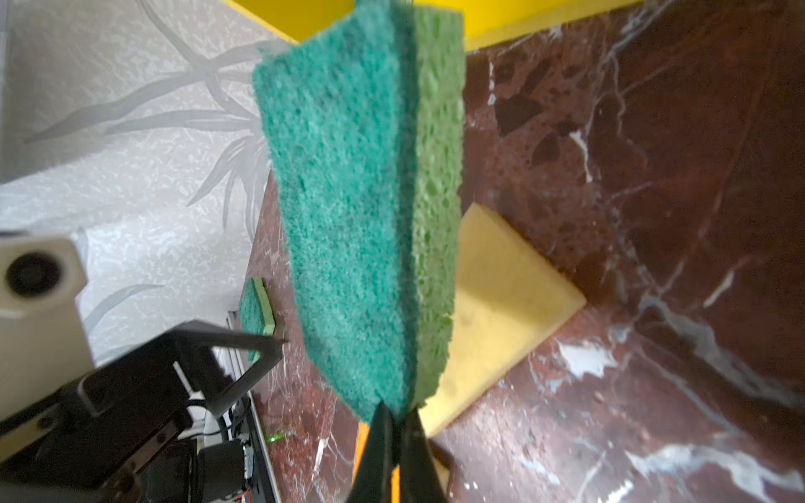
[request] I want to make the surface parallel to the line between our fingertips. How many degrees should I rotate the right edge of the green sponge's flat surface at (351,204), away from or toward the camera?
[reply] turn it away from the camera by 49 degrees
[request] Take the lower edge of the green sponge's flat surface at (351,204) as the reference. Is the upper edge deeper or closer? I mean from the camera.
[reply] closer
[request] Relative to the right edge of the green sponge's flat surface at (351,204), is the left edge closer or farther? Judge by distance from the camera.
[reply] farther
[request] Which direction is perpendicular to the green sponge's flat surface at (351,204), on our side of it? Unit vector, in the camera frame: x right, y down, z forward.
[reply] [-0.73, 0.26, -0.63]
